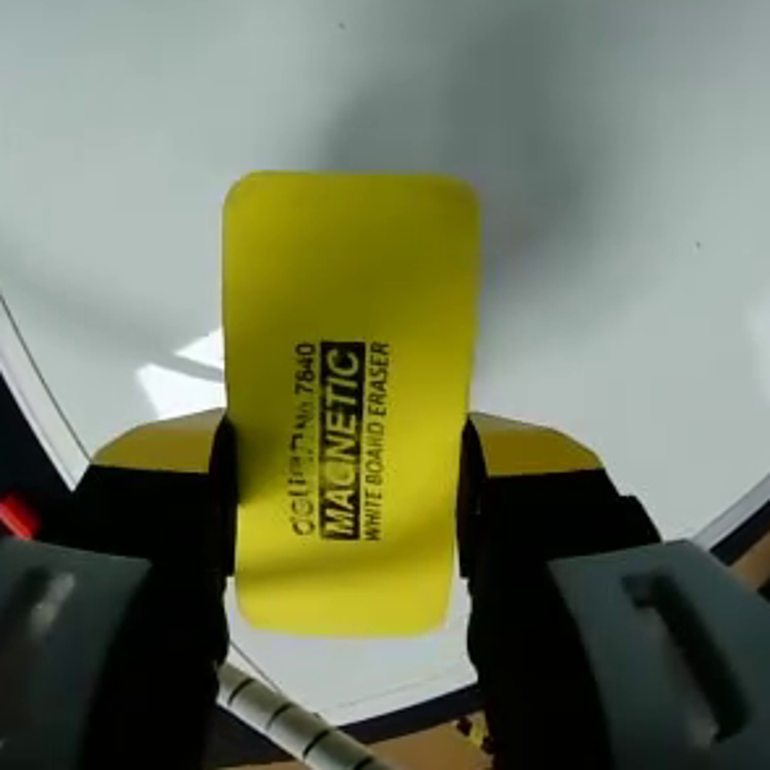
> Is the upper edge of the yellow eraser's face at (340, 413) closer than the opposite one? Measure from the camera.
Yep
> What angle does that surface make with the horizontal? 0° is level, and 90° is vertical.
3 degrees
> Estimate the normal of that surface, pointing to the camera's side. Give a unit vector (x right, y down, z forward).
x=0.03, y=0.30, z=-0.95
